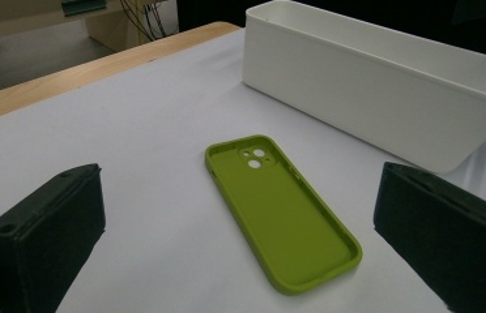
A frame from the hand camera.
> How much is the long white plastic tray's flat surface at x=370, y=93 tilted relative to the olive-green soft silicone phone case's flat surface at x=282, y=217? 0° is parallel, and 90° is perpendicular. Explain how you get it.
Normal (right, down, forward): (-0.60, 0.53, -0.60)
Other normal: (0.14, -0.71, -0.69)
Result: 87 degrees
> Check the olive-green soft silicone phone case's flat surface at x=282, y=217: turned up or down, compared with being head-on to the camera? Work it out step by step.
Normal (right, down, forward): (0.14, -0.71, -0.69)
Result: up
